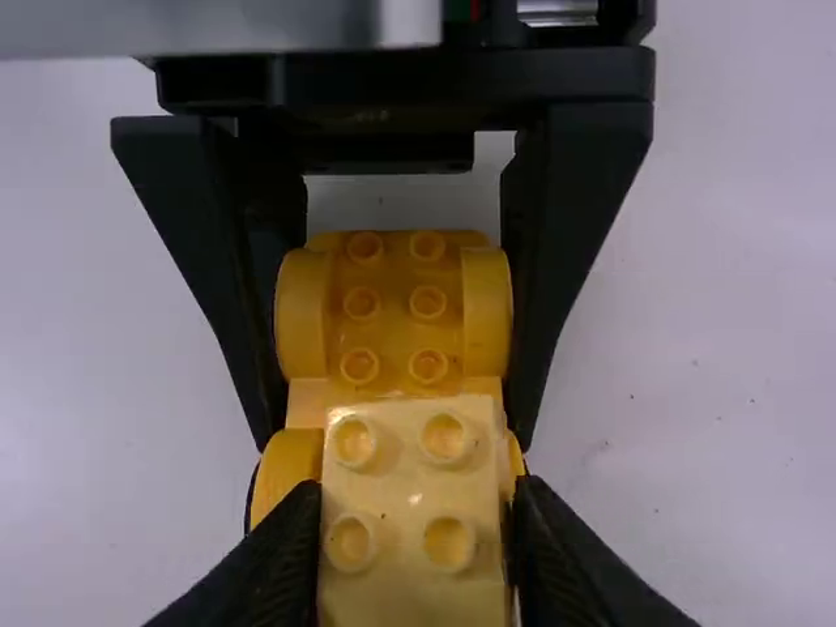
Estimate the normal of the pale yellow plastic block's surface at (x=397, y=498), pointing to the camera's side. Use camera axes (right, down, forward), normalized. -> [-0.05, -0.32, -0.95]
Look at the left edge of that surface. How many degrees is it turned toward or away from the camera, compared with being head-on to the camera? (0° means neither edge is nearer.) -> 5° away
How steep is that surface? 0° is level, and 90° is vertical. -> 8°
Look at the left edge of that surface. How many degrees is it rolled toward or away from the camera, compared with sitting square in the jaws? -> 2° away
